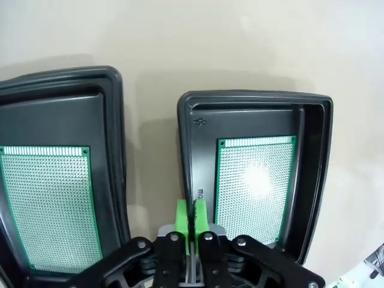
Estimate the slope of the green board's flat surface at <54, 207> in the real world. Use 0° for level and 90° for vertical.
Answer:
1 deg
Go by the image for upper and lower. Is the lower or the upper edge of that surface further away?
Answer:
the lower edge
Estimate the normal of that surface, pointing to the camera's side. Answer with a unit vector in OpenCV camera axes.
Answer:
(0.28, 0.21, -0.94)
